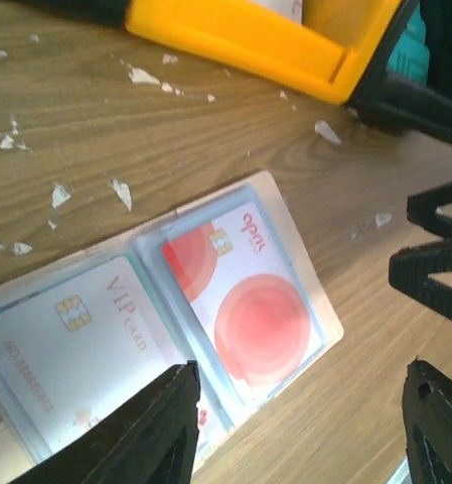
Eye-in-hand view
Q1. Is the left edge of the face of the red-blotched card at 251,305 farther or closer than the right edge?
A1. closer

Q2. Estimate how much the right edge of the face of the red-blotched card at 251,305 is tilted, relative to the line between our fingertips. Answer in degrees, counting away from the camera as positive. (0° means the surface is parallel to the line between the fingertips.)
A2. 37

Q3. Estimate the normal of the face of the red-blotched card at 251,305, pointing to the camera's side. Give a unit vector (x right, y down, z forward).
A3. x=0.45, y=-0.16, z=-0.88

